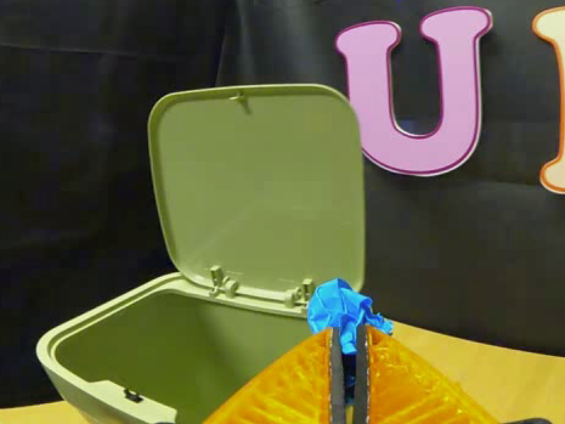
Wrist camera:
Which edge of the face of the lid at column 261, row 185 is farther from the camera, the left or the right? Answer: The left edge.
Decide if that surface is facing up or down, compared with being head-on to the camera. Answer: Down.
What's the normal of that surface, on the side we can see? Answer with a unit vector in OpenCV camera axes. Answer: (-0.36, 0.31, -0.88)
